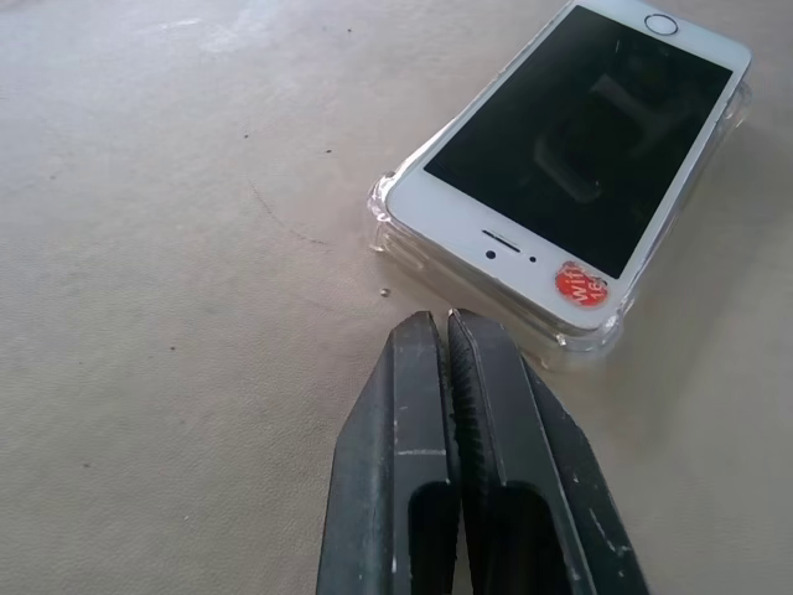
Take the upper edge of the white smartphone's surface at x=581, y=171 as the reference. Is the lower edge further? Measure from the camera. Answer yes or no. no
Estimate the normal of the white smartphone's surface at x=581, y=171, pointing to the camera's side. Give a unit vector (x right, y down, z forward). (0.04, -0.47, -0.88)
